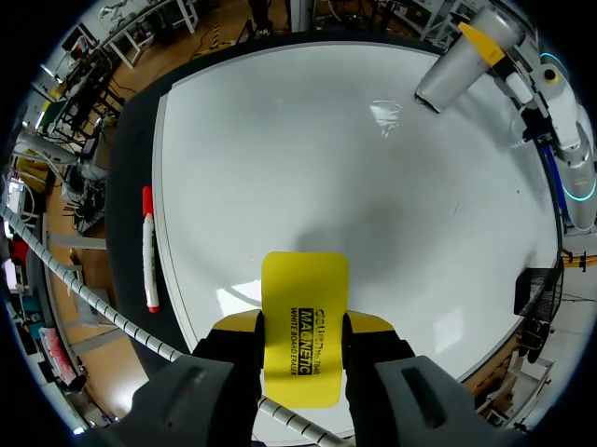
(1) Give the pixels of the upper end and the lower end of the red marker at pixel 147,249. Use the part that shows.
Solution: 150,185 and 155,312
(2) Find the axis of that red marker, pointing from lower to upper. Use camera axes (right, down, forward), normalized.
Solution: (-0.09, -0.99, 0.15)
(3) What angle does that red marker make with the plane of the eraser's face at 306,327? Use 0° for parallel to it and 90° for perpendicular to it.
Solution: 7 deg
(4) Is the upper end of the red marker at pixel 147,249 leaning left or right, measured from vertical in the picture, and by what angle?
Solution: 2 deg left
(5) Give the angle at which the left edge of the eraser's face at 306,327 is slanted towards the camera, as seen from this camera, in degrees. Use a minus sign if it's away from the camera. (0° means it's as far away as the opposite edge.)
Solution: 3
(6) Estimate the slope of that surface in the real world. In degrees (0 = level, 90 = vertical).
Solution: 9 deg
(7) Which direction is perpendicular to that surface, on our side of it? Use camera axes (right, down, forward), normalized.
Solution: (0.01, -0.27, -0.96)
